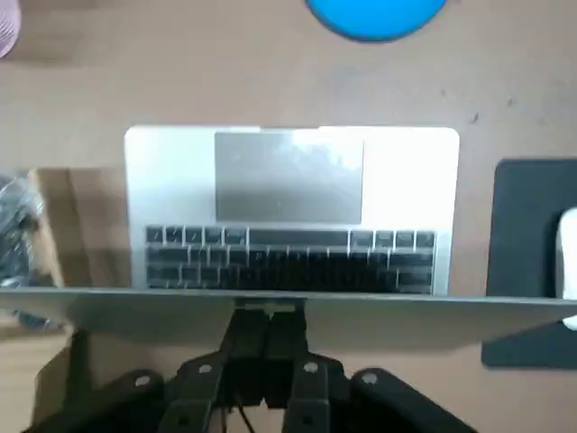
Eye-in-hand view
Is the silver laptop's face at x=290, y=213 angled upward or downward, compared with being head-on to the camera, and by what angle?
7 deg down.
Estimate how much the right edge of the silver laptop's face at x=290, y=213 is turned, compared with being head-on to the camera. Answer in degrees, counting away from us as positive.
-3
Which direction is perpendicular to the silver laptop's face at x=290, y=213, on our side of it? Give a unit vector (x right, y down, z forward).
(-0.05, 0.13, -0.99)
